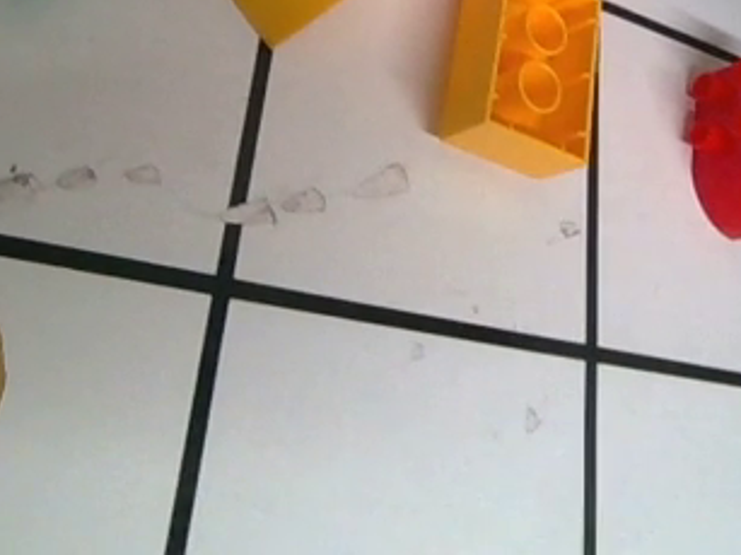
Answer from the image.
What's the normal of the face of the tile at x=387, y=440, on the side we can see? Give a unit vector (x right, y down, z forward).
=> [0.50, -0.11, -0.86]
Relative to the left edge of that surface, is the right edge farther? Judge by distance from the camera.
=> Yes
